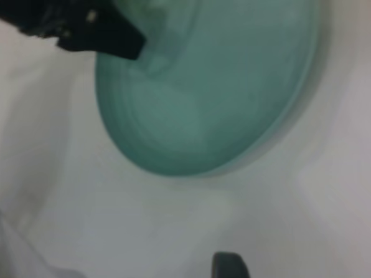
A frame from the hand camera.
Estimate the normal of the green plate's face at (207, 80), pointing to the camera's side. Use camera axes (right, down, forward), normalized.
(-0.58, -0.14, -0.80)

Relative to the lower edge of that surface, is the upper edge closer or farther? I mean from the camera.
farther

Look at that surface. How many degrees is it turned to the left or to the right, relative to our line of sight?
left by 34 degrees

